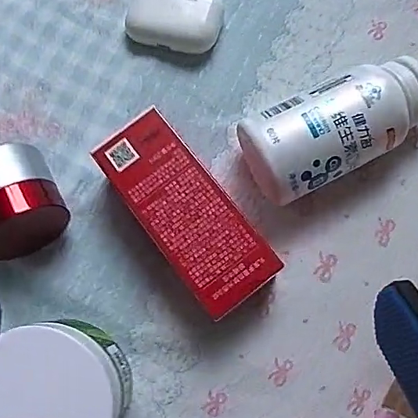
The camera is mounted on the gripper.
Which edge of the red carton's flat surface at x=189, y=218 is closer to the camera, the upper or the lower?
the lower edge

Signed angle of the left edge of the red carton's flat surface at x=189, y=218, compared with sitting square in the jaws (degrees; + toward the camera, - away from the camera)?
-7

